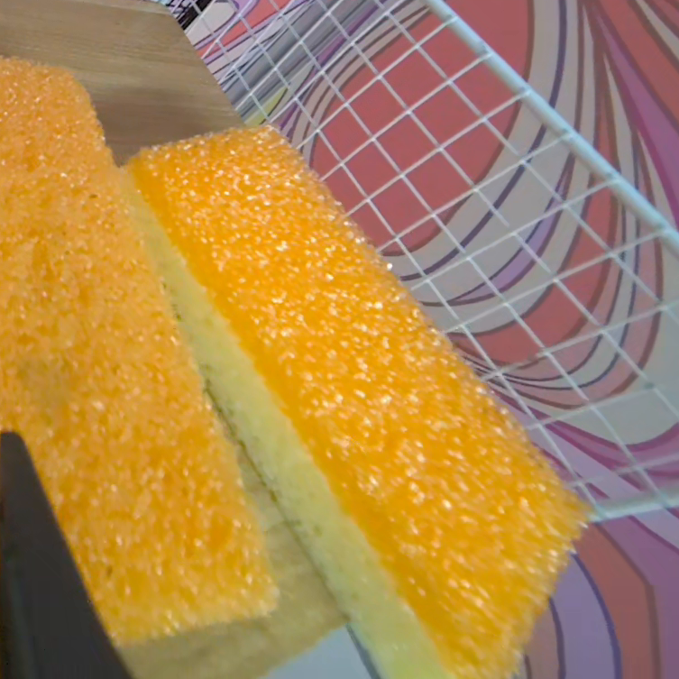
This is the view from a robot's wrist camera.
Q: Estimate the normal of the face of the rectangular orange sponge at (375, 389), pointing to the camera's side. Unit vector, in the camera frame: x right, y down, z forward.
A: (0.67, -0.44, -0.60)
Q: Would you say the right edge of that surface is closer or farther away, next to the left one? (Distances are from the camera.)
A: farther away
